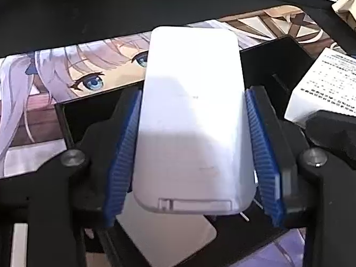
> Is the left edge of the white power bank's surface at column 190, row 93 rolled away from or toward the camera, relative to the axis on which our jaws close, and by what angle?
1° toward
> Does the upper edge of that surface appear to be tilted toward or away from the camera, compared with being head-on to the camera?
Away
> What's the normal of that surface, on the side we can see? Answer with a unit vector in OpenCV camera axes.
[-0.01, -0.49, -0.87]
